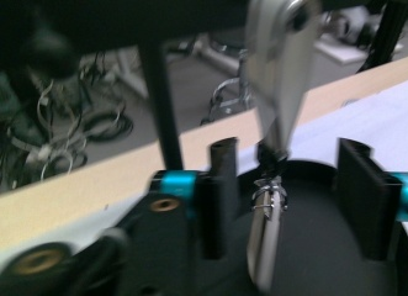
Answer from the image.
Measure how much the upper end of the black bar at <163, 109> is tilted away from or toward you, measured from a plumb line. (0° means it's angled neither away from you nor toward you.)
1° toward
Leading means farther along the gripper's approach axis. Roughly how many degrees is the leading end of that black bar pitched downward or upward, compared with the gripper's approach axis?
65° down
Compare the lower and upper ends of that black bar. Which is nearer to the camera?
Upper
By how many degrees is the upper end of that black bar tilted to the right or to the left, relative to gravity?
0°
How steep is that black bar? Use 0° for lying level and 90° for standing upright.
89°
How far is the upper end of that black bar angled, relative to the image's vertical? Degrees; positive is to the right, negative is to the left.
-12
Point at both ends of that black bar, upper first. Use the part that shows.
<149, 42> and <175, 170>
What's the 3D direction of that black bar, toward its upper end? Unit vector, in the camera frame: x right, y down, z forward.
x=-0.07, y=-0.72, z=-0.69
